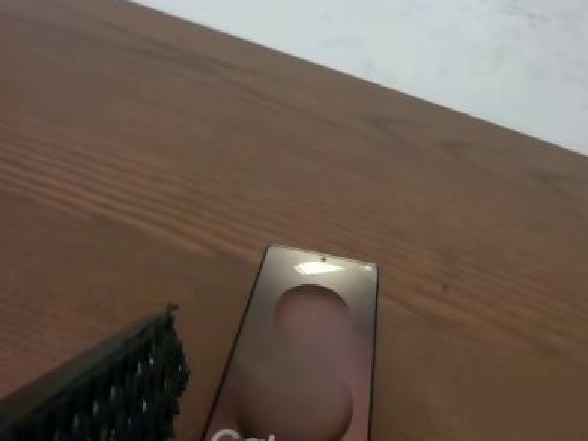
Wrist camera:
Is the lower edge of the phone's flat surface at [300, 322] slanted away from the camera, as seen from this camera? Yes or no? No
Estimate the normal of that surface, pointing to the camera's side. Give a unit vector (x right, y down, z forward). [0.13, -0.70, -0.70]
